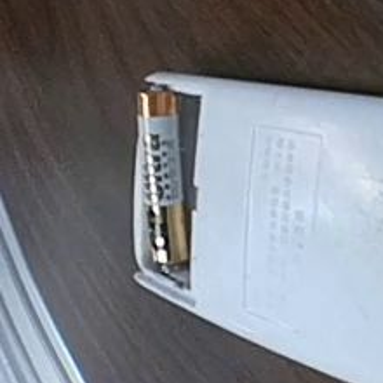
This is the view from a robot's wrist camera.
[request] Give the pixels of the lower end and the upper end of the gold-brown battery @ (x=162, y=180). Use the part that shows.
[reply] (x=173, y=272) and (x=158, y=87)
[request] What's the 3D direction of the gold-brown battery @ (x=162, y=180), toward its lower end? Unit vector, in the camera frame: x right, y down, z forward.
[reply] [0.08, 0.99, 0.09]
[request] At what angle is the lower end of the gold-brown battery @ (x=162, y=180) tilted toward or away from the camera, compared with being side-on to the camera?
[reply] 4° away
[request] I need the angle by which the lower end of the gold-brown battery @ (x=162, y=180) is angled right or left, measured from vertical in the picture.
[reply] 5° right
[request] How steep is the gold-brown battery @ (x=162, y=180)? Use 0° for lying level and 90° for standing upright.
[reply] 4°
